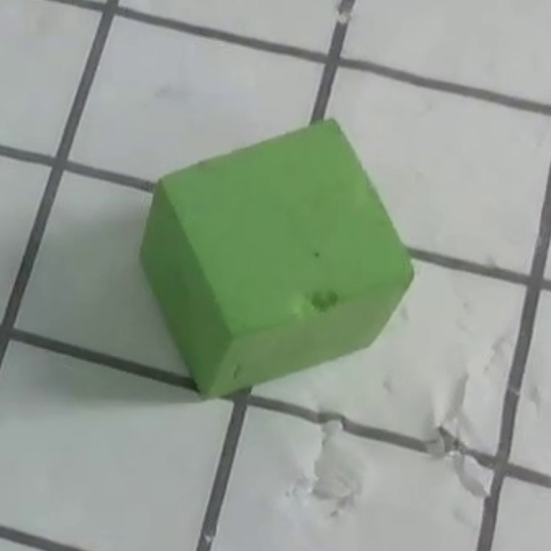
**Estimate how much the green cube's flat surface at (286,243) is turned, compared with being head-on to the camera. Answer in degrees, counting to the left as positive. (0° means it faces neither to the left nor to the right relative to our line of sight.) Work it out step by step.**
Normal (right, down, forward): [0.17, -0.41, -0.89]
Result: -11

